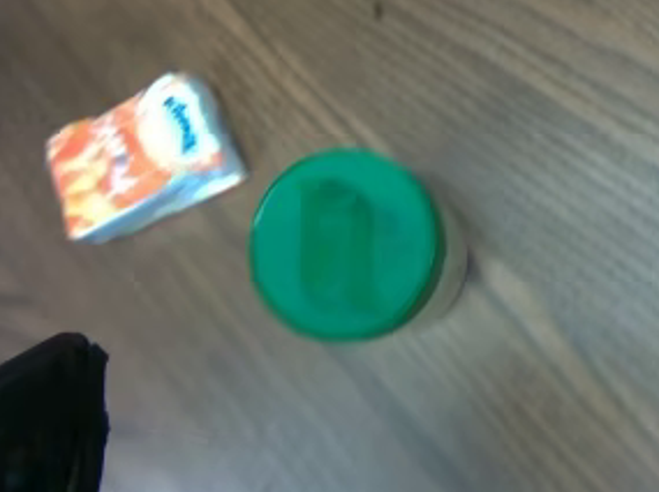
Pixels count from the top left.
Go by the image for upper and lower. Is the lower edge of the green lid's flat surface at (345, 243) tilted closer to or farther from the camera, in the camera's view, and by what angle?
6° closer to the camera
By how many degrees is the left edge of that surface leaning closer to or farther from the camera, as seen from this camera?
17° farther from the camera
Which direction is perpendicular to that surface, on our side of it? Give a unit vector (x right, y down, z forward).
x=-0.31, y=-0.10, z=-0.94
